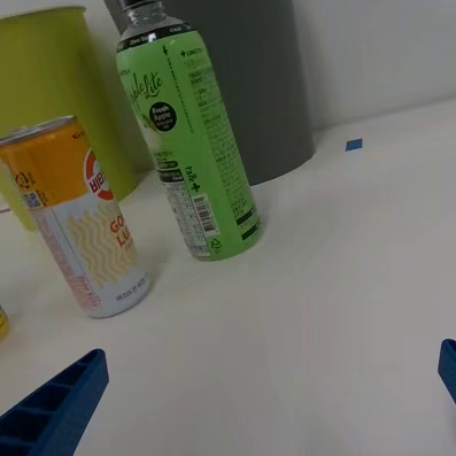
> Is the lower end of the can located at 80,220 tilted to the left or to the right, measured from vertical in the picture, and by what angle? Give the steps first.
Ends: lower 125,309; upper 33,124
Result: 26 degrees to the right.
